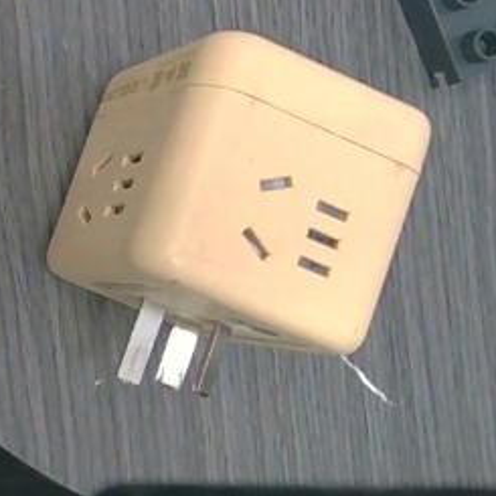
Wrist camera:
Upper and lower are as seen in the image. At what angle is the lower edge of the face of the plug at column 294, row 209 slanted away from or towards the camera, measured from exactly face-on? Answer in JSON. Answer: {"direction": "towards", "degrees": 4}
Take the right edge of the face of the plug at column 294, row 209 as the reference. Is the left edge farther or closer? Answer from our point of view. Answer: Closer.
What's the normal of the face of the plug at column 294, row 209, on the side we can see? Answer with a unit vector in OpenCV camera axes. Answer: [0.56, -0.01, -0.83]
